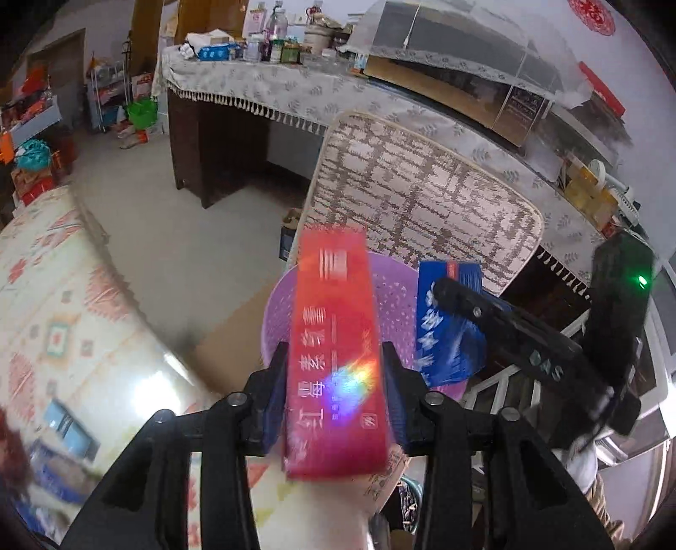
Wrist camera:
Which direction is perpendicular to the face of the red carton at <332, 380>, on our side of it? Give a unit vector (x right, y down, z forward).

[0.02, -0.62, -0.78]

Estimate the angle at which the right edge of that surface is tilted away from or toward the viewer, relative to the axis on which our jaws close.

0 degrees

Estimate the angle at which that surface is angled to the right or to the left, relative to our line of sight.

0 degrees

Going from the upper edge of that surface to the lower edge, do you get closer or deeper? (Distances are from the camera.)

Closer

